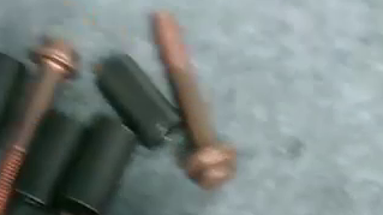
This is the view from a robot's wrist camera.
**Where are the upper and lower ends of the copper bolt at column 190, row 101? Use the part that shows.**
column 159, row 10 and column 219, row 186

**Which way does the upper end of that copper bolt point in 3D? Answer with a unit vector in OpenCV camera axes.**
[-0.29, -0.82, 0.49]

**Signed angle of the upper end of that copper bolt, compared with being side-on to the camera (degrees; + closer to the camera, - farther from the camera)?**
-31

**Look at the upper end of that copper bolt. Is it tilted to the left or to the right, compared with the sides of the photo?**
left

